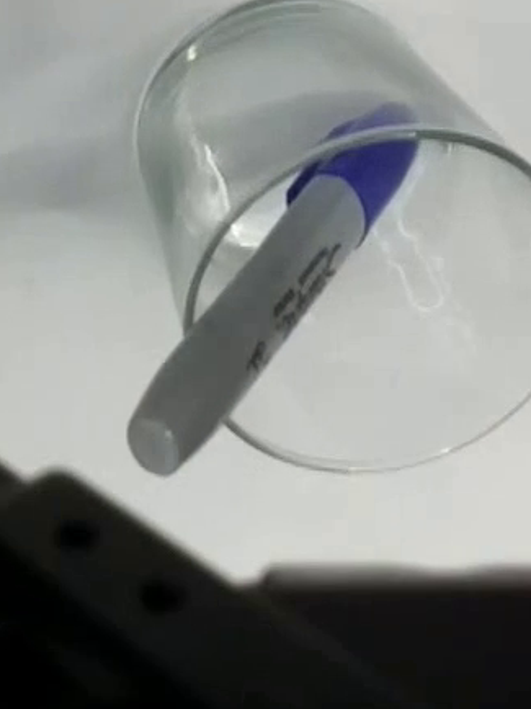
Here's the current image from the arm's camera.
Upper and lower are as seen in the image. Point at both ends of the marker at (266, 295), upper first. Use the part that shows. (393, 125) and (140, 464)
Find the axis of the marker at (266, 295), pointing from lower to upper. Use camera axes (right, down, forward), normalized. [0.47, -0.65, 0.60]
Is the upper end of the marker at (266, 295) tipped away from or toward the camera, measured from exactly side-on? Away
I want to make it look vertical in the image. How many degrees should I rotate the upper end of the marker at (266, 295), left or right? Turn it 37 deg left
